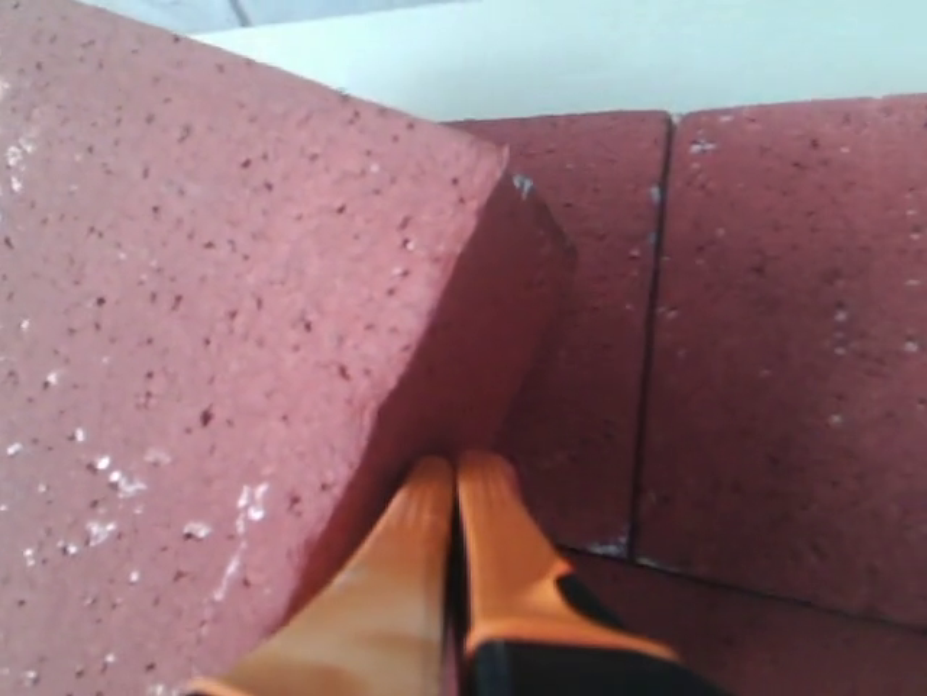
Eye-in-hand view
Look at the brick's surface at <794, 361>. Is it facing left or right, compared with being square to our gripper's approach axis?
left

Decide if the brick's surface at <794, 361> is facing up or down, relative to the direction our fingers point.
up

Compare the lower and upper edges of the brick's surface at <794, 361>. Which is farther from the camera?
upper

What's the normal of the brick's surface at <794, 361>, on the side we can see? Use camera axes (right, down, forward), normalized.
x=-0.43, y=-0.19, z=-0.88

